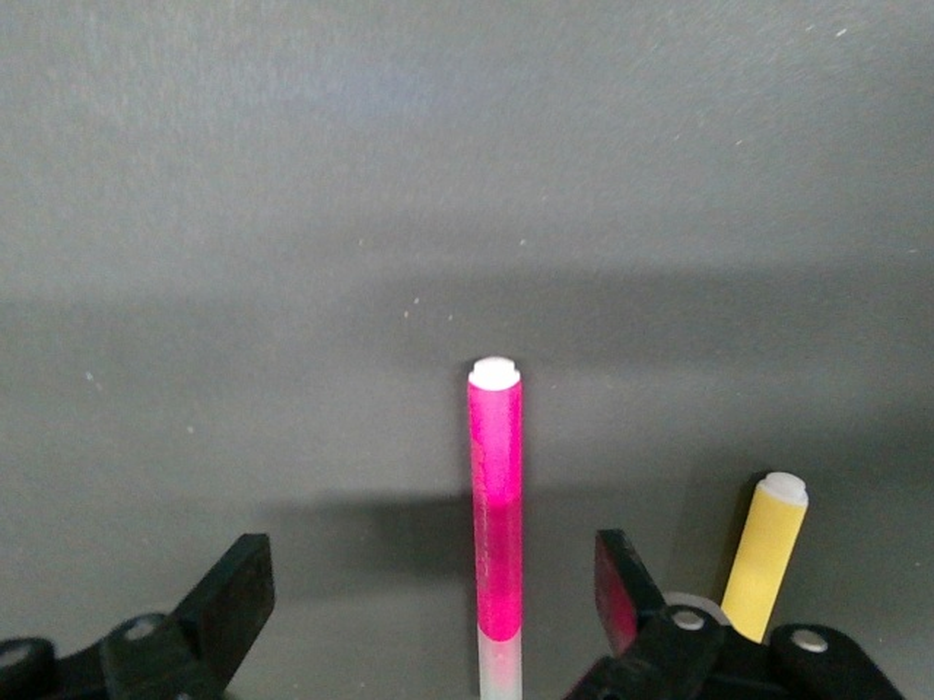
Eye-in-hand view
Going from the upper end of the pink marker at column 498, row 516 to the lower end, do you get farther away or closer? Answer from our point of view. Farther away
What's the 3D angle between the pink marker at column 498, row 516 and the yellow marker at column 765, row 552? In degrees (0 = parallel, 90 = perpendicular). 7 deg
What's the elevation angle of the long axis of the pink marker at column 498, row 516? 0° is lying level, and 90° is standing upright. 2 deg
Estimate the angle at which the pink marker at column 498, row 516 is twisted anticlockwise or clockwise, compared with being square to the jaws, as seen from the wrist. 0 deg
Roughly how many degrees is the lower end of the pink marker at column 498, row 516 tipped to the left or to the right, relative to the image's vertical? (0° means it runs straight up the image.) 0 deg
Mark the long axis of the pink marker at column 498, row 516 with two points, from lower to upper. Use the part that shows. column 499, row 699 and column 498, row 357
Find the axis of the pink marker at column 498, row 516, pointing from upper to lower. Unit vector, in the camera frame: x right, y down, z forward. x=0.02, y=0.95, z=0.32
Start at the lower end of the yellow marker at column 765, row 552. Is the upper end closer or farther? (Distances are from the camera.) Closer
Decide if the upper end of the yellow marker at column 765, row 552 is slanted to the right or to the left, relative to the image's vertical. Right
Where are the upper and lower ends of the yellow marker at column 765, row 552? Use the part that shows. column 790, row 474 and column 738, row 633
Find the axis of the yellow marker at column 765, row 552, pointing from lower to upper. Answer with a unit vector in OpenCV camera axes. x=0.10, y=-0.95, z=-0.31
